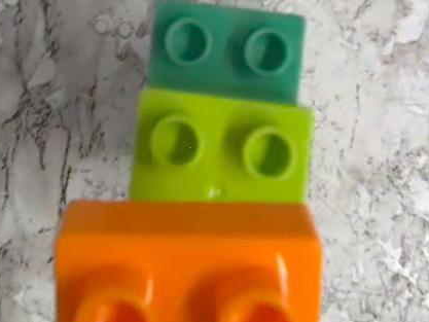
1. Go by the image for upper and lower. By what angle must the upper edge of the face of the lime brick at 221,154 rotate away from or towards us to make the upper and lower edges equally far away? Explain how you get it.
Normal (right, down, forward): x=0.00, y=0.14, z=-0.99
Result: Turn it away from us by 7°.
